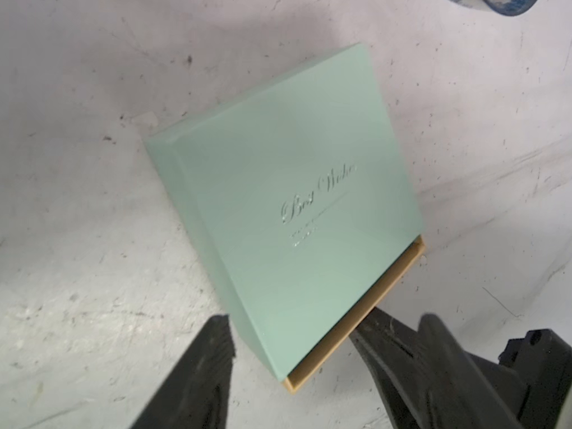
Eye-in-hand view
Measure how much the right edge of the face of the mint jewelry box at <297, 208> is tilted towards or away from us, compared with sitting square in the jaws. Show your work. Normal (right, down, forward): x=0.57, y=0.21, z=-0.80
Line between the fingertips: x=1.00, y=0.00, z=-0.05
Result: 38° away from us.
